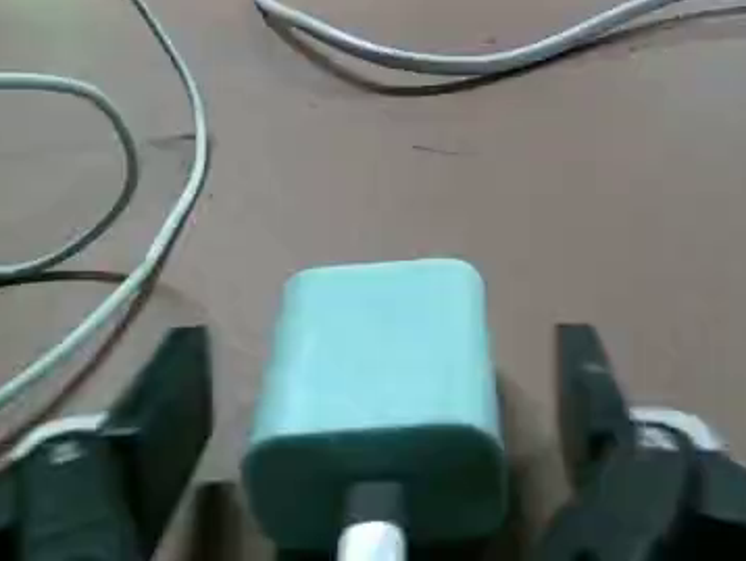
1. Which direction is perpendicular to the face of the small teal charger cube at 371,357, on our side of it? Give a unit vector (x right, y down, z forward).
(-0.12, -0.77, -0.63)
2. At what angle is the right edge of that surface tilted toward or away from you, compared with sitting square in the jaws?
toward by 4 deg
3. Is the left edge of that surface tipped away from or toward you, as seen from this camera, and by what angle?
away by 10 deg
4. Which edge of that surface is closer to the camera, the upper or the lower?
lower
